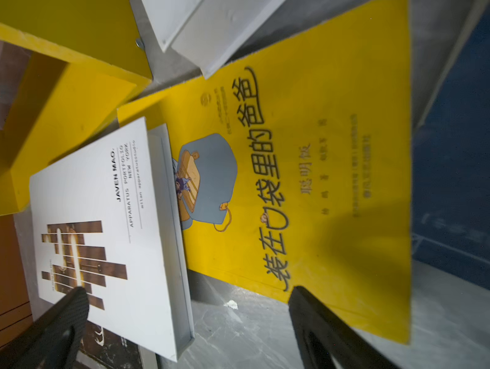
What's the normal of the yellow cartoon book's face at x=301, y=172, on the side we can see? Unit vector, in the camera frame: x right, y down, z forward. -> x=-0.45, y=0.14, z=-0.88
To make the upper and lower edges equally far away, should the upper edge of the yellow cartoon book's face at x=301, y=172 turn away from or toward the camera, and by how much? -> turn it 6 degrees away from the camera
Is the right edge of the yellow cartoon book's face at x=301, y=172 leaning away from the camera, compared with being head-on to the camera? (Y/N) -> N
